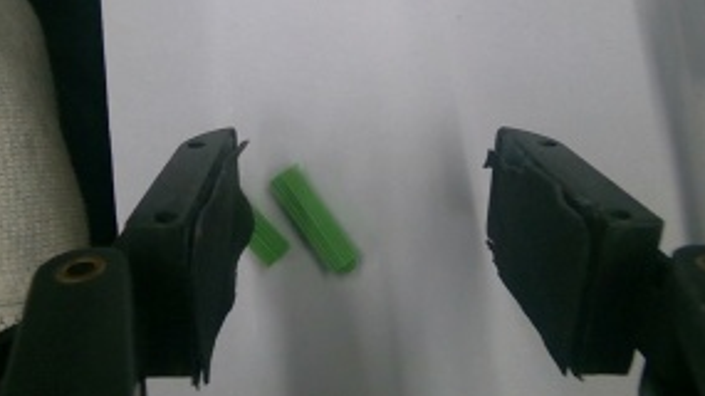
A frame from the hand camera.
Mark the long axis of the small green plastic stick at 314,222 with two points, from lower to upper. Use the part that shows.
350,270 and 279,174
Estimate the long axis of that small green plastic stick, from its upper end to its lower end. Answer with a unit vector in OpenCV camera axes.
(0.60, 0.80, 0.03)
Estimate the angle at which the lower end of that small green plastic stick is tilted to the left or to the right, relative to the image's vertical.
36 deg right
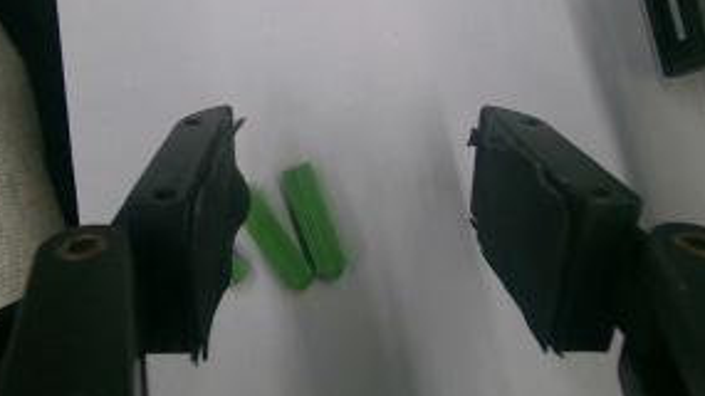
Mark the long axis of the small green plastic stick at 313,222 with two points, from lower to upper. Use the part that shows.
333,278 and 293,167
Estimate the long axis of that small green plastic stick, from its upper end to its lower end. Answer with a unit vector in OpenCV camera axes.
(0.35, 0.94, -0.01)
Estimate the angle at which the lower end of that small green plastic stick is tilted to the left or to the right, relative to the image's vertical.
20 deg right
